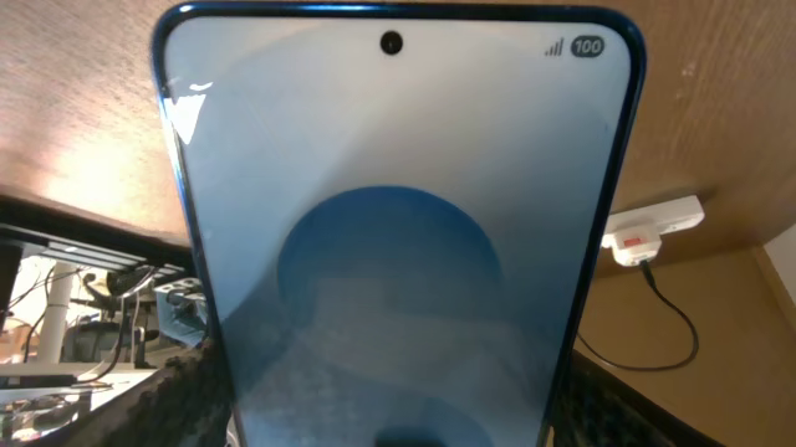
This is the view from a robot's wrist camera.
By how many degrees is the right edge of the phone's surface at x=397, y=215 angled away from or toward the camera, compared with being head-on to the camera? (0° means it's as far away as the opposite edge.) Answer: toward by 3 degrees
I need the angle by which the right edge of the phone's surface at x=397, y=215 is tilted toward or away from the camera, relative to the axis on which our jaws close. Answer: toward by 2 degrees
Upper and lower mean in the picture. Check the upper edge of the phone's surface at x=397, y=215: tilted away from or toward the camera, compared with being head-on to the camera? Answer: toward
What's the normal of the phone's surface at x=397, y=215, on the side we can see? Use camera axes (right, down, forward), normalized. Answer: x=-0.04, y=0.41, z=-0.91
